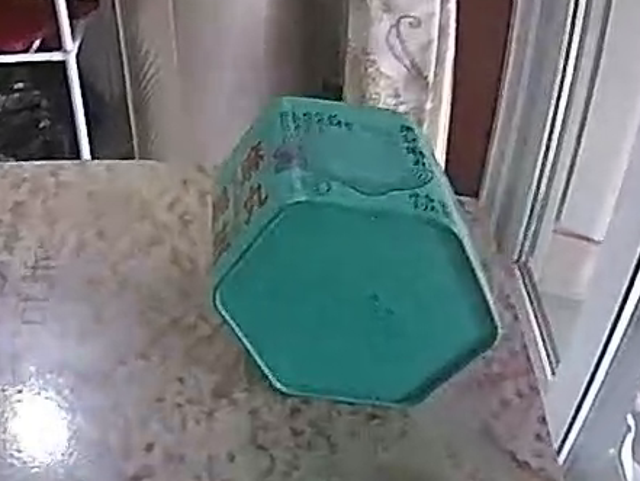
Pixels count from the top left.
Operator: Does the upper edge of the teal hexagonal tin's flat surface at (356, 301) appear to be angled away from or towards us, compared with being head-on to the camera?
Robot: Towards.
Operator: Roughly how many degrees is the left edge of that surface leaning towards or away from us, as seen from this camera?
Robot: Towards by 5°.
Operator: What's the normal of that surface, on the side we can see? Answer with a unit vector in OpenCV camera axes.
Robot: x=0.06, y=0.55, z=-0.83
